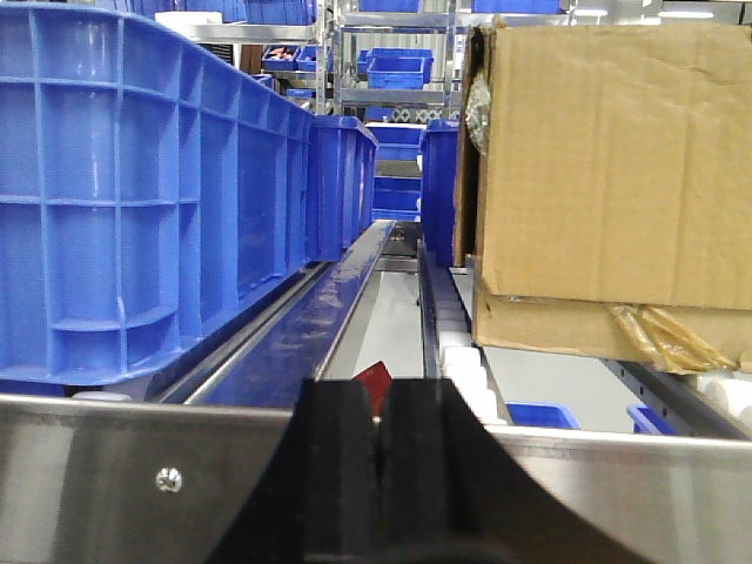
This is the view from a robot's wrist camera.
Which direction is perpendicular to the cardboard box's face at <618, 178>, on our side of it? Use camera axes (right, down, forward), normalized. x=-0.19, y=0.16, z=-0.97
